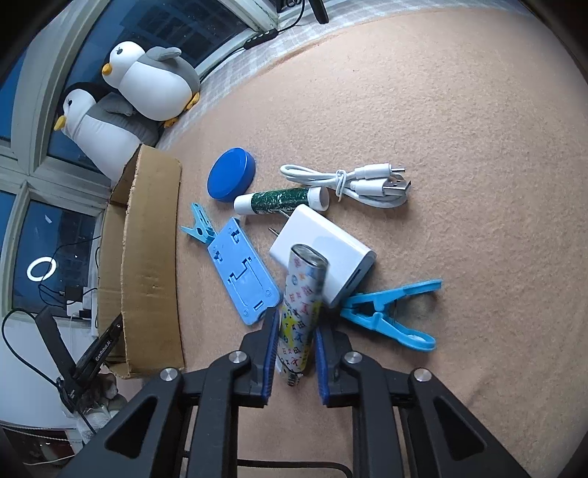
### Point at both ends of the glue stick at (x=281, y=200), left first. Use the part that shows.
(x=233, y=206) and (x=328, y=195)

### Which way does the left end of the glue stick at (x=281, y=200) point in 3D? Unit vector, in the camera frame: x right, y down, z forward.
(-0.84, 0.00, 0.54)

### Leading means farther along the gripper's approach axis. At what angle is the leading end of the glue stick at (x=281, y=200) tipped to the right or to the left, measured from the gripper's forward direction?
58 deg to the left.

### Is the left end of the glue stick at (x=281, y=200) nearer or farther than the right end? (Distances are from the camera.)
Farther.

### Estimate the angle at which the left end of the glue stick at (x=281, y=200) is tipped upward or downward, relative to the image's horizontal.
7 deg downward.

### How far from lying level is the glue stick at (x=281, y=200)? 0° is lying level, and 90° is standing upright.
0 deg.

